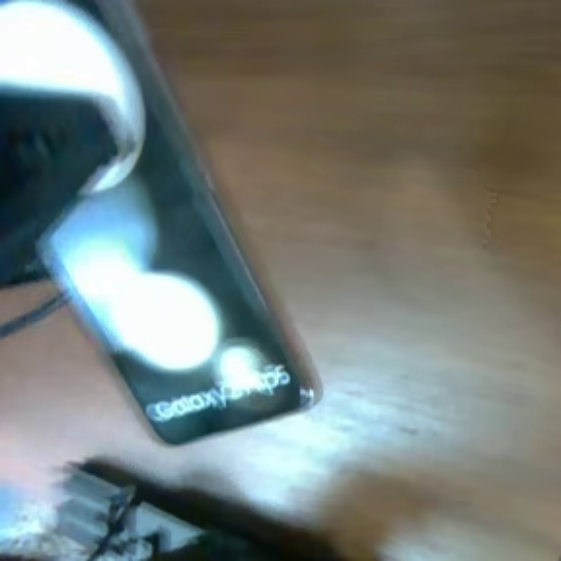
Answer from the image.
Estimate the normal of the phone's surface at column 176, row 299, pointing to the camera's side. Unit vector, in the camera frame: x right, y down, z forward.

(-0.51, 0.22, -0.83)

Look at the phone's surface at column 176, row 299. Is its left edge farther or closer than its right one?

farther

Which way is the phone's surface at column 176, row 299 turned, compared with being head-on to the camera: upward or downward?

down

